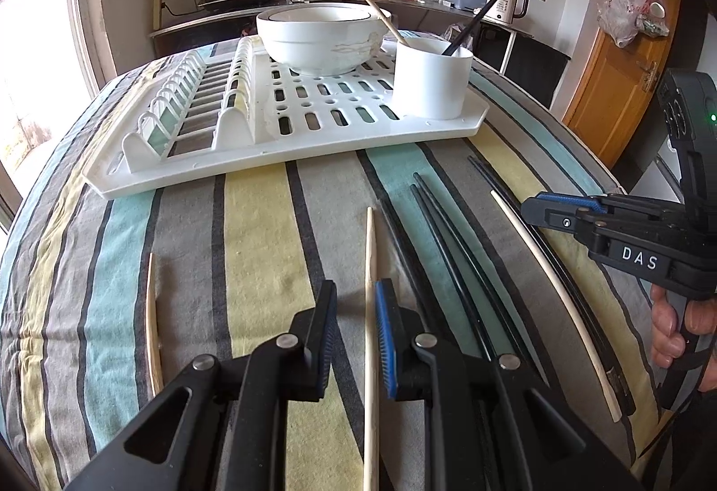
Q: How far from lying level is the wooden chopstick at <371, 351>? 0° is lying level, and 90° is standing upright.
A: 0 degrees.
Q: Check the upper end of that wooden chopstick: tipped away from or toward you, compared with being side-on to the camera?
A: Away from me.
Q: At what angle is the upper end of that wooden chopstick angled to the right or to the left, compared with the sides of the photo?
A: 0 degrees.
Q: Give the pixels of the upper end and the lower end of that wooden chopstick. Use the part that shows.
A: <369, 207> and <370, 490>
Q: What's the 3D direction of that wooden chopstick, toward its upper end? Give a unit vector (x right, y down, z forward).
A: (0.01, -0.83, 0.55)
